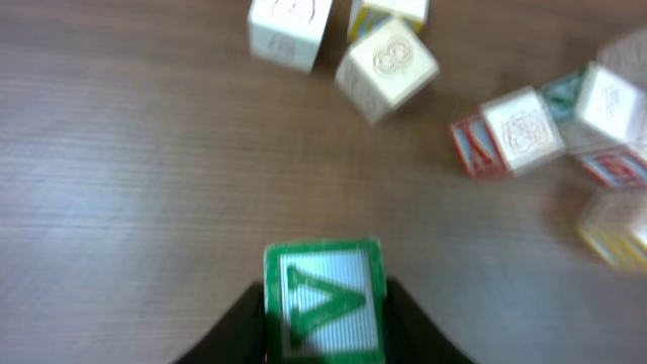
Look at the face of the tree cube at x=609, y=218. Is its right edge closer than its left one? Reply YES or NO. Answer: YES
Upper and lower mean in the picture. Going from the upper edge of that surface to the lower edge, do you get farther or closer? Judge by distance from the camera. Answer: Closer
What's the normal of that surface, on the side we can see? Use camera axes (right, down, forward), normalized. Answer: x=-0.71, y=-0.70, z=-0.01
